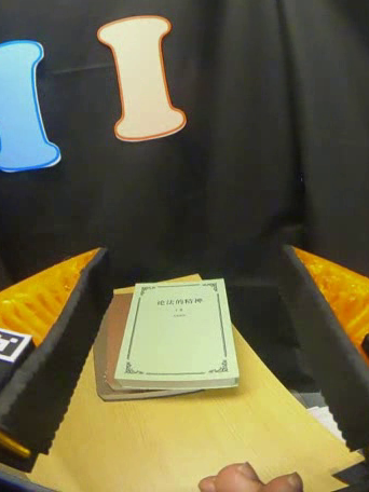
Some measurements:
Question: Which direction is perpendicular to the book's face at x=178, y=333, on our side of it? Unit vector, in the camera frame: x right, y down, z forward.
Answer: (-0.13, -0.80, -0.59)

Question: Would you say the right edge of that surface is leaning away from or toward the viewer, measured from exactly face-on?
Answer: Toward.

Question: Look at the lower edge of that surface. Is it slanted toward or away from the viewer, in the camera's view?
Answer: Toward.

